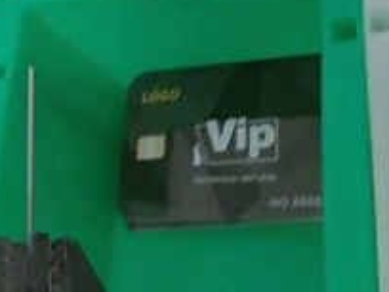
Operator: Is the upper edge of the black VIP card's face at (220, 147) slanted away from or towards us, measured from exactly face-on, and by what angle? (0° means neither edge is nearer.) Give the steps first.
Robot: Normal (right, down, forward): x=-0.38, y=-0.25, z=-0.89
Result: Away by 15°
